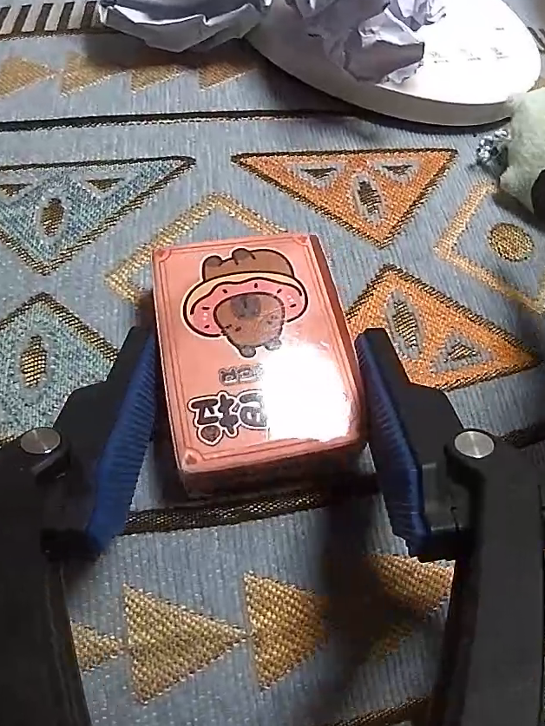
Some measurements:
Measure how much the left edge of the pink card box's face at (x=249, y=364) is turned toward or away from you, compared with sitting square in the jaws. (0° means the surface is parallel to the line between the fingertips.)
Toward by 4 degrees.
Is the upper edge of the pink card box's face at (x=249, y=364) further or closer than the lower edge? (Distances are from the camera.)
Further.
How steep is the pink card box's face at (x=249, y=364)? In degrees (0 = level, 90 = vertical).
3 degrees.
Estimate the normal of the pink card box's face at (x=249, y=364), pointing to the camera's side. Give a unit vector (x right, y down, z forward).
(0.12, -0.38, -0.92)
